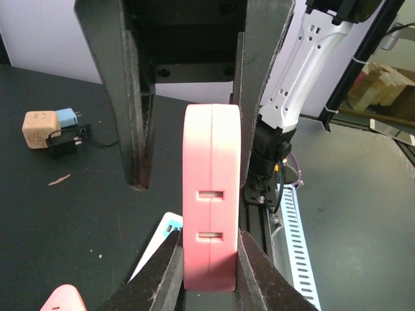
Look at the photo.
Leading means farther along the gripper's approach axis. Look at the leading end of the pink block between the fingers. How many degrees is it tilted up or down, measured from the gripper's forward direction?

73 deg up

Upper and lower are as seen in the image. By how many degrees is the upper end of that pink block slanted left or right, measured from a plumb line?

18 deg left

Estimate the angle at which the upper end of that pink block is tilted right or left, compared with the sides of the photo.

2 deg right

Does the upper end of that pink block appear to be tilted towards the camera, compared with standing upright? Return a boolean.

False

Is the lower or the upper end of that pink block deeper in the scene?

The lower end

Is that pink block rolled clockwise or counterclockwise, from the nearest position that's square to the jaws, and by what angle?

2 deg clockwise

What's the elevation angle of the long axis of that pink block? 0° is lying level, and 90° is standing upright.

54 deg

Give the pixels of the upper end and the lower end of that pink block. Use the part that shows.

(214, 104) and (208, 291)

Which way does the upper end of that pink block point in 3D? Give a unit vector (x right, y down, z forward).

(0.03, -0.99, -0.14)

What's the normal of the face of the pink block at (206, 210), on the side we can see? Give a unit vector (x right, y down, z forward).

(0.00, 0.15, -0.99)

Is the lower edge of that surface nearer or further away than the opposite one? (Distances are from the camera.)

Further away

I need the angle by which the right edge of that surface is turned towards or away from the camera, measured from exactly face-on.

0 deg

